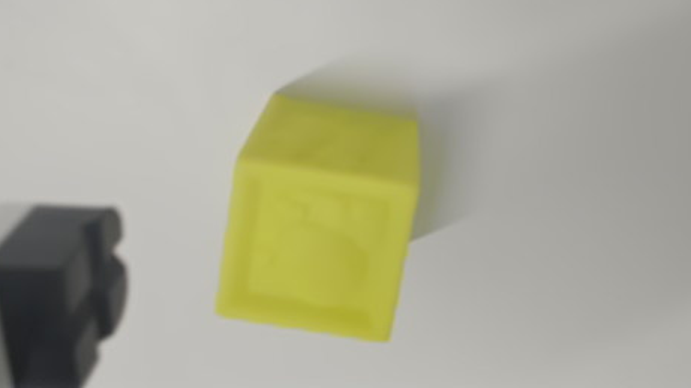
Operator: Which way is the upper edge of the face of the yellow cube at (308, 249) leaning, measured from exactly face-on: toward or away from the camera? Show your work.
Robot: Normal (right, down, forward): [-0.03, 0.38, -0.92]
Result: toward
